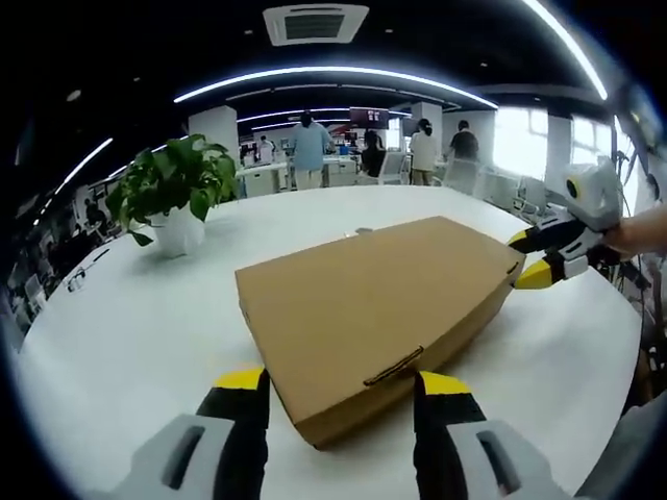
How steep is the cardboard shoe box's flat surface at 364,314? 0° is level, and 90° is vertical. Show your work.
Normal (right, down, forward): [-0.04, -0.88, -0.48]
Up: [-0.05, -0.89, -0.45]
Result: 2°.
